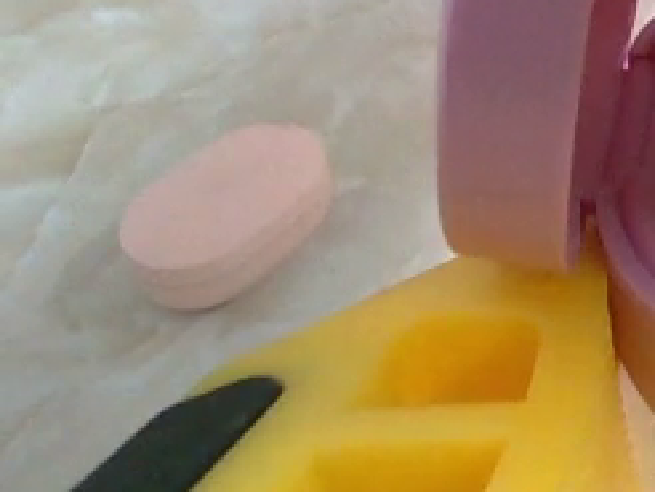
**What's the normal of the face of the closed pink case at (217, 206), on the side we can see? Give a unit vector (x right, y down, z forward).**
x=-0.16, y=-0.59, z=-0.79

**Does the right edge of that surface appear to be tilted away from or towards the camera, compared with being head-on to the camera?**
towards

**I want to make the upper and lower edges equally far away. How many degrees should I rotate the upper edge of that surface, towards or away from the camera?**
turn it towards the camera by 40°

